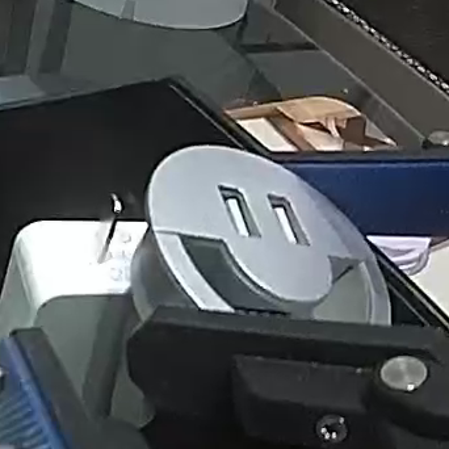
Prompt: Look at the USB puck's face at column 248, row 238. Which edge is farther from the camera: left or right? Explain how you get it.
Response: Normal (right, down, forward): x=0.48, y=-0.68, z=-0.55
Result: the right edge

